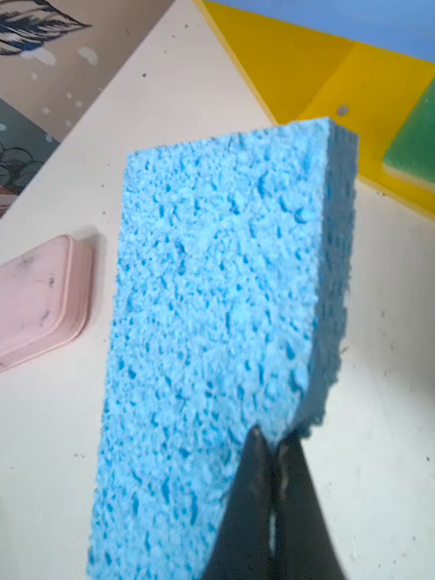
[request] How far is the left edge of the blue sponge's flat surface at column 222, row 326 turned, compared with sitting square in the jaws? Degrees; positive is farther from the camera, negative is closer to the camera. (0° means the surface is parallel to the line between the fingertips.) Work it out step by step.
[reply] Normal (right, down, forward): [-0.68, -0.02, -0.73]
Line between the fingertips: [0.99, 0.01, -0.12]
Result: 36
